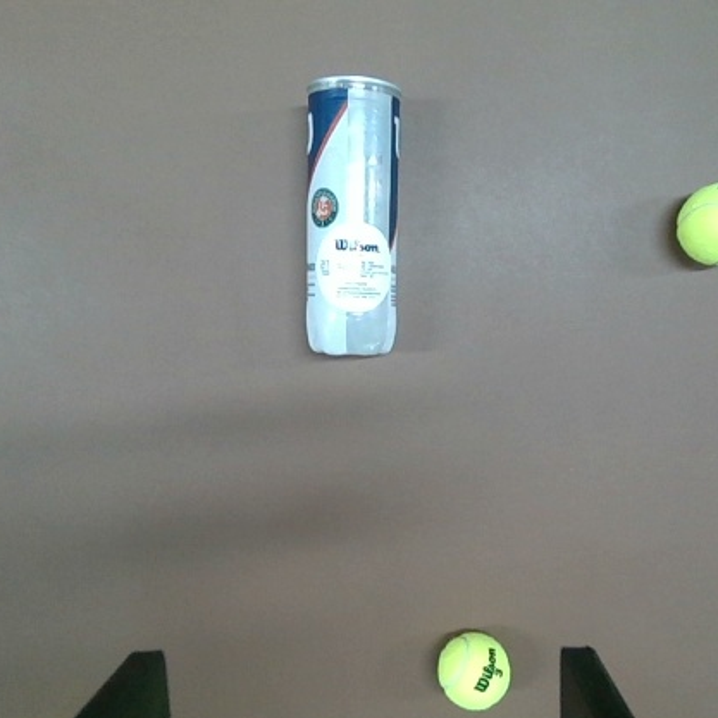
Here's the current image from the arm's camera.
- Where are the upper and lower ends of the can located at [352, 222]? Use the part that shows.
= [352, 76] and [352, 355]
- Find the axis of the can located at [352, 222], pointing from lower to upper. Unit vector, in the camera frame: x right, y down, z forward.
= x=0.00, y=-1.00, z=-0.06
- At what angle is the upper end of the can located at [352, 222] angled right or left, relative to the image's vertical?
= 0°
